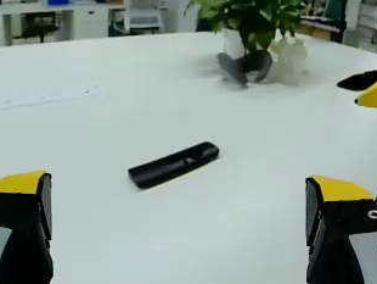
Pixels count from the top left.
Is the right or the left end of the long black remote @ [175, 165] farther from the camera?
The right end
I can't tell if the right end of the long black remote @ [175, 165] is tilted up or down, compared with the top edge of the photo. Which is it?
Up
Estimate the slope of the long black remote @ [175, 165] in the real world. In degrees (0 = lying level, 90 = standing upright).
0°
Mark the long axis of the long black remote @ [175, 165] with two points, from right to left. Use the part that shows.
[217, 147] and [131, 181]
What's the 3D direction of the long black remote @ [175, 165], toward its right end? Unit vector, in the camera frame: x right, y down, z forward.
(0.80, -0.30, 0.51)
